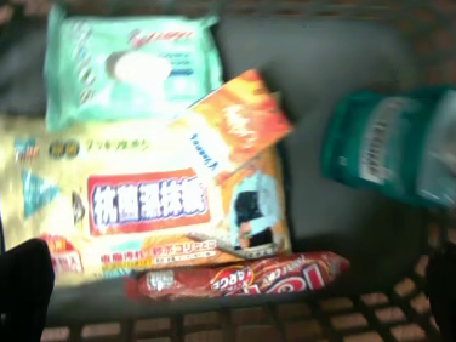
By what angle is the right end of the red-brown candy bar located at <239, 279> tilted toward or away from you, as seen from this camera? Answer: 7 degrees away
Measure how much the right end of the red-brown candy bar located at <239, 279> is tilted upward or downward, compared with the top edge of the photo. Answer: 6 degrees up
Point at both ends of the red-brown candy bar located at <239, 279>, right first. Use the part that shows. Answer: <349, 267> and <126, 290>
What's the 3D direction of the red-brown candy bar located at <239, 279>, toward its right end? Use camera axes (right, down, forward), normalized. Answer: x=0.99, y=-0.06, z=0.10
